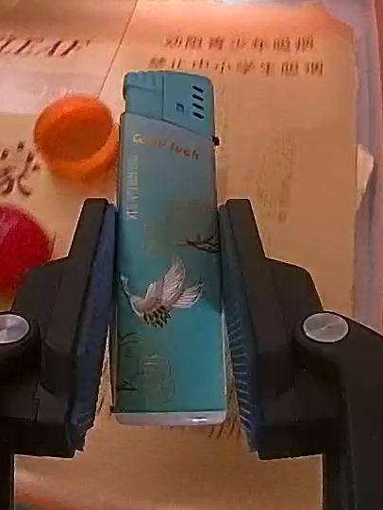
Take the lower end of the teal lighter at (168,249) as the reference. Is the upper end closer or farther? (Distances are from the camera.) farther
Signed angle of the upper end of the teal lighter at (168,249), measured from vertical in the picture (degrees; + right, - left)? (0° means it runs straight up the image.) -1
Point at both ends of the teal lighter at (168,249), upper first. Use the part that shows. (165,71) and (170,426)
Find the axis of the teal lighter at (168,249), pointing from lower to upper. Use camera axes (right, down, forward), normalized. [-0.03, -0.95, 0.31]
